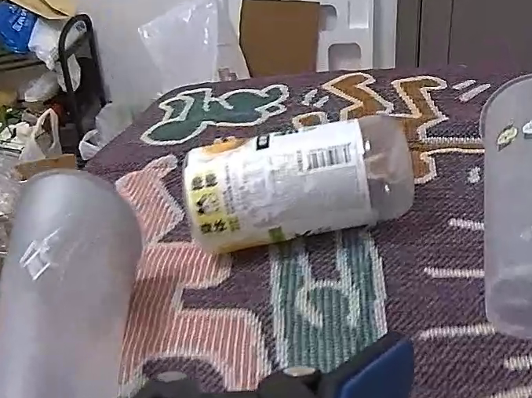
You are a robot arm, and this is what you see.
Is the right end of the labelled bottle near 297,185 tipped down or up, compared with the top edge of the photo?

up

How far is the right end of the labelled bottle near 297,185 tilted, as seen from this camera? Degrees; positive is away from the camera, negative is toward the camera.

-2

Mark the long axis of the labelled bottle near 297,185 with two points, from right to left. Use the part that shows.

412,164 and 185,207

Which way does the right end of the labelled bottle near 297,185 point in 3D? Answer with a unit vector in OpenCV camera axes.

x=0.98, y=-0.18, z=-0.09

